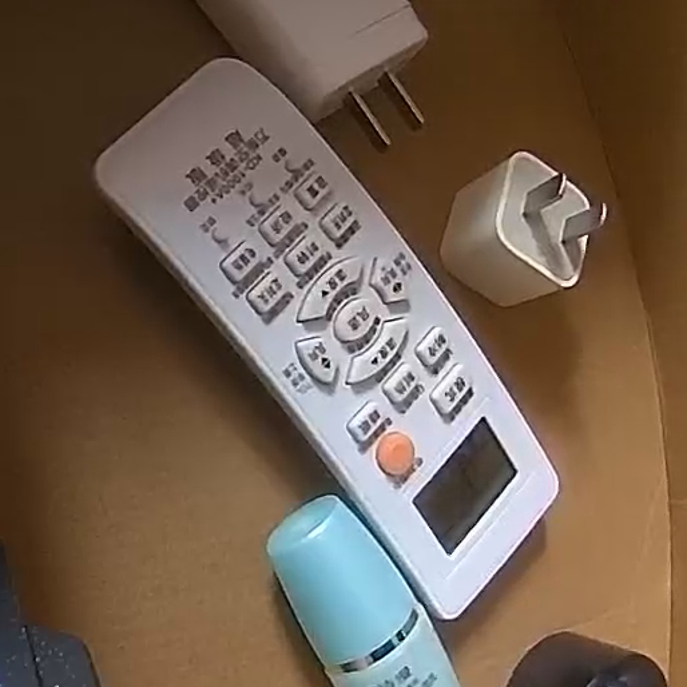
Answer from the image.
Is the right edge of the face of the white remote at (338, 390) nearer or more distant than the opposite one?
more distant
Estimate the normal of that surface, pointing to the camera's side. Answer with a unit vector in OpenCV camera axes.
[0.46, -0.05, -0.89]
